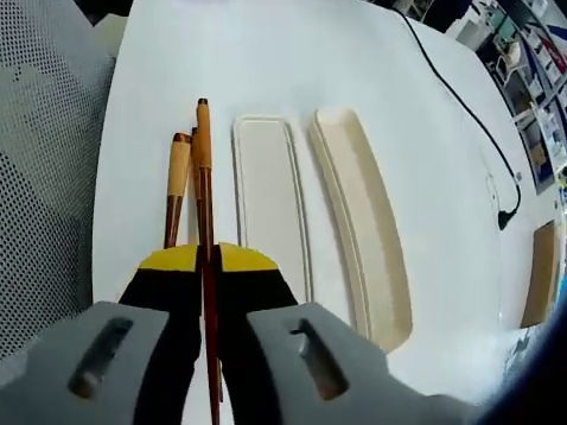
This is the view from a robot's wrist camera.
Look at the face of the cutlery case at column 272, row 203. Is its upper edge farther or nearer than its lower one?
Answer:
farther
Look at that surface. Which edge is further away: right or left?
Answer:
the right edge
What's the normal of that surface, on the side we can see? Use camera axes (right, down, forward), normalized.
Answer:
[0.35, -0.23, -0.91]
